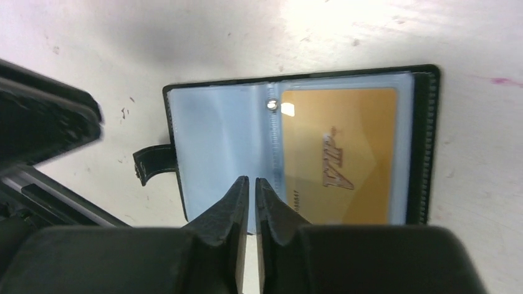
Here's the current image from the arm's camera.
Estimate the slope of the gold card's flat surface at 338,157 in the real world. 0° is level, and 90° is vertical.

2 deg.

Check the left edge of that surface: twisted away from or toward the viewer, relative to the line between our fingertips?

Away.

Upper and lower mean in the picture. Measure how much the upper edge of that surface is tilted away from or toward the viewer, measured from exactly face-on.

19 deg toward.

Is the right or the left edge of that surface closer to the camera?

Right.

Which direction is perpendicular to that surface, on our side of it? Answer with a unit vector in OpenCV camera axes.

x=-0.42, y=0.28, z=-0.86

